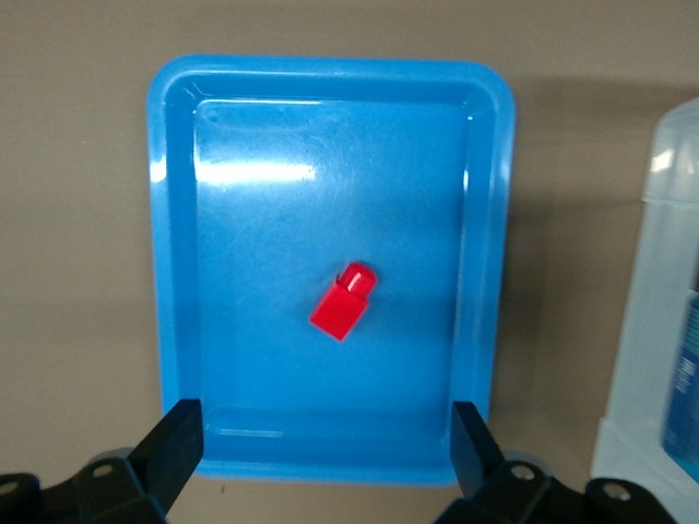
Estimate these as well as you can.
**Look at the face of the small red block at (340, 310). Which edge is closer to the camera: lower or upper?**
Upper

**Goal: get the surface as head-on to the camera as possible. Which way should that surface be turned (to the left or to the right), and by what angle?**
Turn it 2 deg right

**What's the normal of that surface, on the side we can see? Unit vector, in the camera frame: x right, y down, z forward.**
x=-0.02, y=0.09, z=-1.00

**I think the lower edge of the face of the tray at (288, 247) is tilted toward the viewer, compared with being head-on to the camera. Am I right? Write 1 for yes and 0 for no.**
0

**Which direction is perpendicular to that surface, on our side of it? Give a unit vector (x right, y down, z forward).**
x=-0.02, y=0.18, z=-0.98

